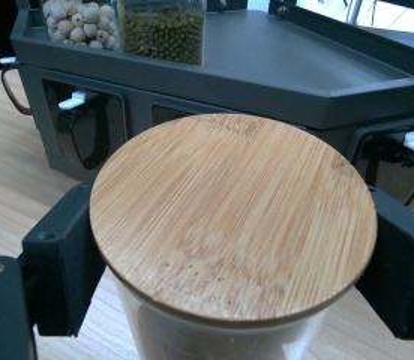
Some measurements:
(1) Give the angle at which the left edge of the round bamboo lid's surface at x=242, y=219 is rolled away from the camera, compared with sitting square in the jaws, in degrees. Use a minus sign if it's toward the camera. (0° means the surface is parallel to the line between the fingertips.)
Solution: 0
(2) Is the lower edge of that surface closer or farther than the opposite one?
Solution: closer
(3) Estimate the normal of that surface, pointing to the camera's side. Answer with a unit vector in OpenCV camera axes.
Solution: x=0.04, y=-0.72, z=-0.69
